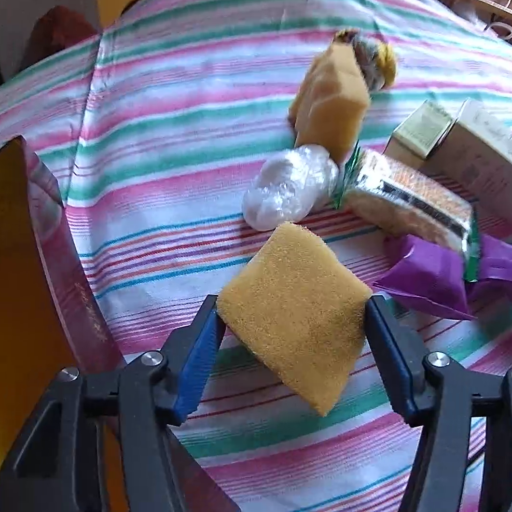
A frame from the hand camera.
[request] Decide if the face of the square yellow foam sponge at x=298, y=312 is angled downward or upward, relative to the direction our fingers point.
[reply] Up
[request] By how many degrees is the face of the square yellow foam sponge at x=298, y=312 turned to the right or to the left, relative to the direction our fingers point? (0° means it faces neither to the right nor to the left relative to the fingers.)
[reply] 8° right
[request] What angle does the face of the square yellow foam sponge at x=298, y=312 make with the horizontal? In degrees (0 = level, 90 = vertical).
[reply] 6°
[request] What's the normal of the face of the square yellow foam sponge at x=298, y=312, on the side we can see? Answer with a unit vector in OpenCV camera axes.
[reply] [0.00, -0.26, -0.97]
